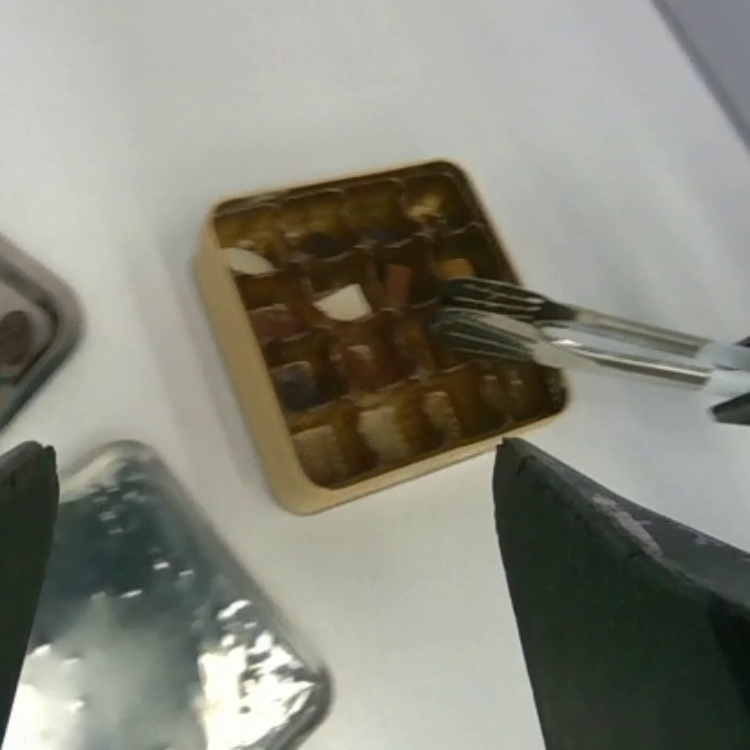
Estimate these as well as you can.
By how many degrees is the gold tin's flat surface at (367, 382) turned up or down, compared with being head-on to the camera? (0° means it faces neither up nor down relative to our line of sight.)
Up by 17°.
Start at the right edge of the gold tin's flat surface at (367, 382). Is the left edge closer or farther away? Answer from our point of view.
Closer.
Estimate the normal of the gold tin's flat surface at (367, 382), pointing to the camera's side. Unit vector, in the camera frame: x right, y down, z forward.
(0.33, -0.28, -0.90)
